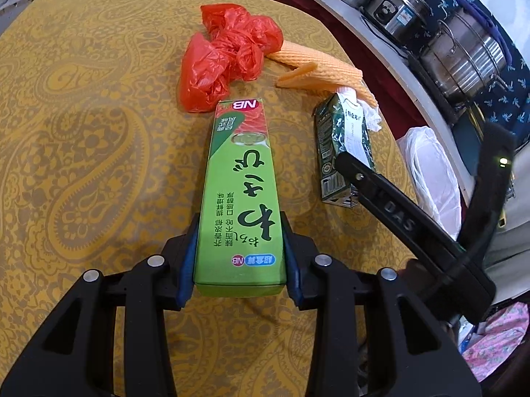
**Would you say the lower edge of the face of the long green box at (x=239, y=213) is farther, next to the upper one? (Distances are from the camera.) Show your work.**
Normal (right, down, forward): [0.03, -0.55, -0.84]
Result: no

